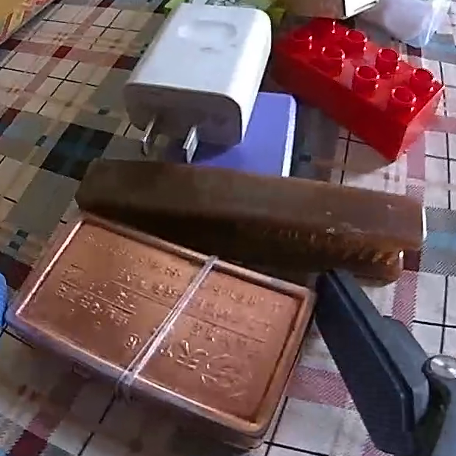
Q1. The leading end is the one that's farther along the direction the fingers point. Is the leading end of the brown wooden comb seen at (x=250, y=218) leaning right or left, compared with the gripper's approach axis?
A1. left

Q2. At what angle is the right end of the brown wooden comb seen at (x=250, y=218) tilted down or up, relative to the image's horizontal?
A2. down by 12 degrees

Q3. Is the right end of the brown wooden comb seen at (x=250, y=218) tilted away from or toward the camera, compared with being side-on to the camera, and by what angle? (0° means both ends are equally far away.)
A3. toward by 3 degrees

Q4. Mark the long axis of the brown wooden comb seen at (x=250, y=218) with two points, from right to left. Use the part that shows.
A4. (x=420, y=250) and (x=79, y=180)

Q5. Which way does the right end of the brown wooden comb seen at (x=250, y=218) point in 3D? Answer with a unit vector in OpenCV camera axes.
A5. (0.97, 0.21, -0.08)

